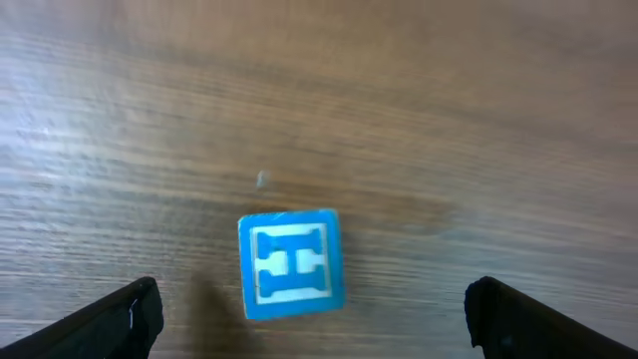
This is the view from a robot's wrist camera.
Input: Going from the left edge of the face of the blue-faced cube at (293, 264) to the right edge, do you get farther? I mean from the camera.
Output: yes
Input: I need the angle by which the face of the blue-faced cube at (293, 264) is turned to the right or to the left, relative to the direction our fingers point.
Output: 15° right
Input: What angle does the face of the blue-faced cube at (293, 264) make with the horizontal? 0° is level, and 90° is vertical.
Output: 0°
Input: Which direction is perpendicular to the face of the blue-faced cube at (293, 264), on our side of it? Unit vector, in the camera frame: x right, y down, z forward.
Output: x=0.22, y=-0.14, z=-0.97
